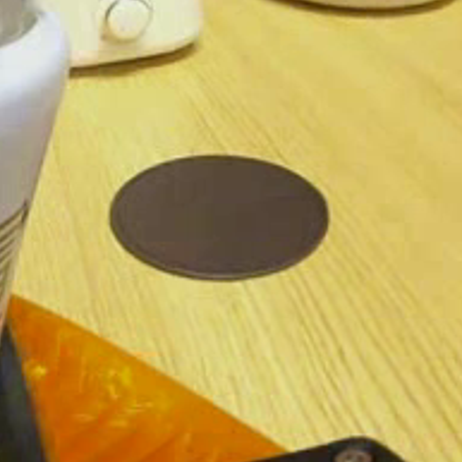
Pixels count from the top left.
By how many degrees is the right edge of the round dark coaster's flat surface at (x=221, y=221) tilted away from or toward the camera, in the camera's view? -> away from the camera by 6°
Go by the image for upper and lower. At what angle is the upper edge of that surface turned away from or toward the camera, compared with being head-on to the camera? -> away from the camera by 47°
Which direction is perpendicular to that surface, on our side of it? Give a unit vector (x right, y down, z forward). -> (0.08, -0.72, -0.69)
